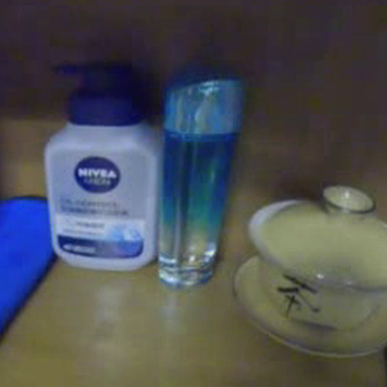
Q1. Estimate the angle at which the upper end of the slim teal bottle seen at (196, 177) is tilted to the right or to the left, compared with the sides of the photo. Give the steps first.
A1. Ends: upper (205, 71); lower (187, 287)
Result: 5 degrees right

